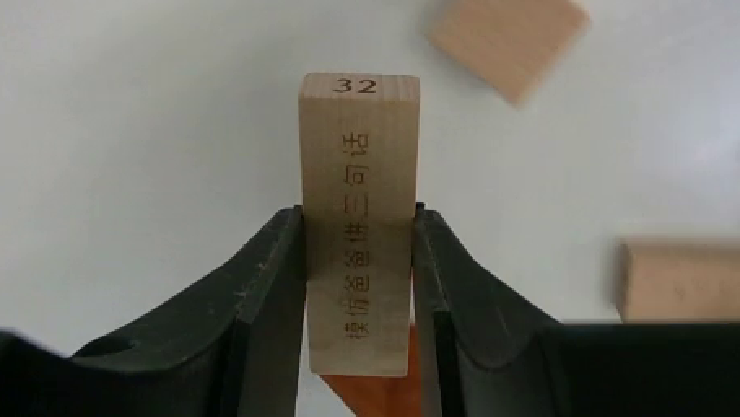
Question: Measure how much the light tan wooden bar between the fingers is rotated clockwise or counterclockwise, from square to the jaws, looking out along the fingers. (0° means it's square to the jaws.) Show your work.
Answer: Ends: upper column 360, row 73; lower column 361, row 379
Axis, lower to upper (right, down, forward): x=0.00, y=-0.87, z=-0.50
Fingers: x=0.01, y=-0.83, z=0.56
Result: 1 degree CW

